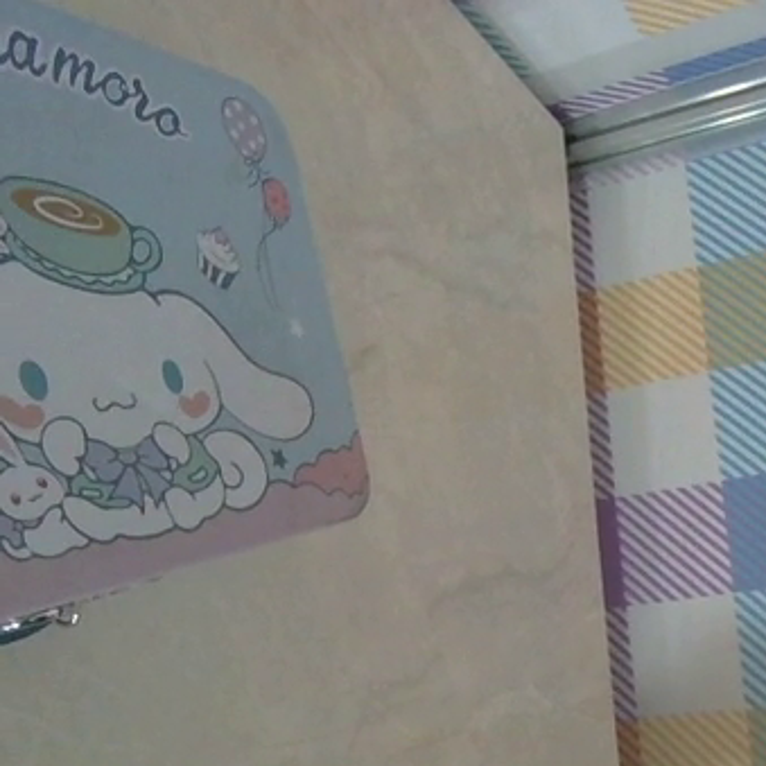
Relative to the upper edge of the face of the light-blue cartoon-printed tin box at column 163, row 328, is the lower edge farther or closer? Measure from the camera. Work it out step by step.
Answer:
Normal (right, down, forward): x=0.80, y=-0.20, z=-0.56
Result: closer
